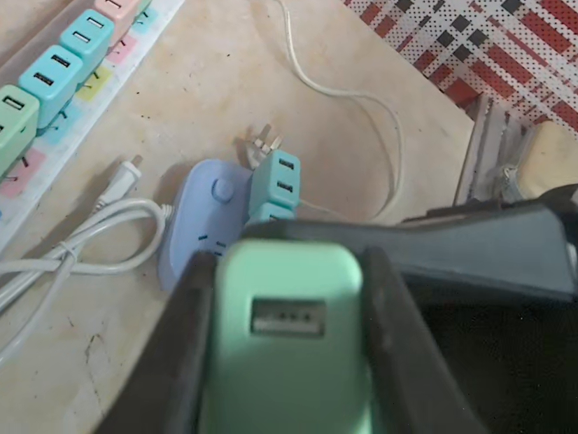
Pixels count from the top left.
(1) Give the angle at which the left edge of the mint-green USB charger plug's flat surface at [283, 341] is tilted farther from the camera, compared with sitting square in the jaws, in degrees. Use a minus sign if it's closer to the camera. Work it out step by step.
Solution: Normal (right, down, forward): [0.08, -0.05, -1.00]
Line between the fingertips: [1.00, -0.01, 0.02]
Result: -3
